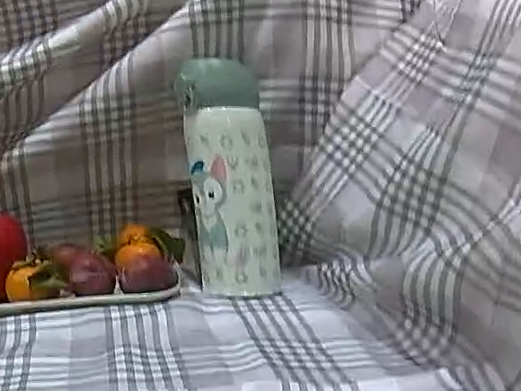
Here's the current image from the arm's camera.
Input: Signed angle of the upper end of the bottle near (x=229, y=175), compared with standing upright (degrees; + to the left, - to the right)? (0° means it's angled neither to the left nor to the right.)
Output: 4
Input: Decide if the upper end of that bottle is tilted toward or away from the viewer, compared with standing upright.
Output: away
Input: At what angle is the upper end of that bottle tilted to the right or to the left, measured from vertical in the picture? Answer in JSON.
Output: {"direction": "left", "degrees": 8}
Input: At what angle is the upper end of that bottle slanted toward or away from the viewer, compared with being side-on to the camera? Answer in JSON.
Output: {"direction": "away", "degrees": 3}
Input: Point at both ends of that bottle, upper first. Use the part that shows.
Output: (x=209, y=57) and (x=243, y=296)
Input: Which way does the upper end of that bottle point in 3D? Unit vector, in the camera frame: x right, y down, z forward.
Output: (-0.07, -1.00, 0.02)
